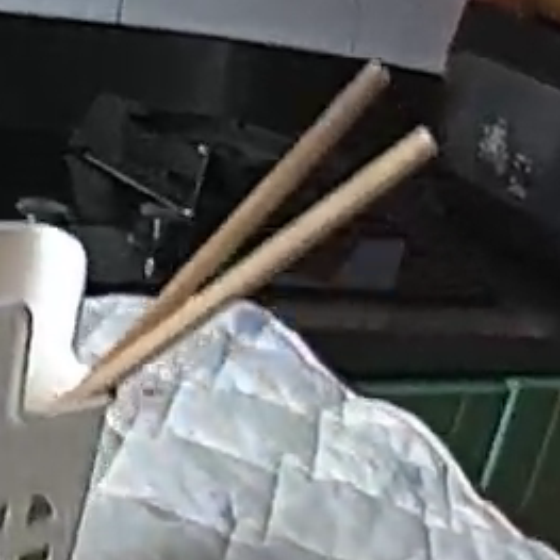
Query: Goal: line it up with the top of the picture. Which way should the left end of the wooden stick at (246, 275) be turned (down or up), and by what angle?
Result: turn it up by 35°
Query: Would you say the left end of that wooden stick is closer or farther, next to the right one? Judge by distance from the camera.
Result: farther
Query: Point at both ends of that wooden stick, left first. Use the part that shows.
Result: (52, 412) and (438, 137)
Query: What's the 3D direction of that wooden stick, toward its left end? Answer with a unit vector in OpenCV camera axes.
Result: [-0.81, 0.57, 0.13]
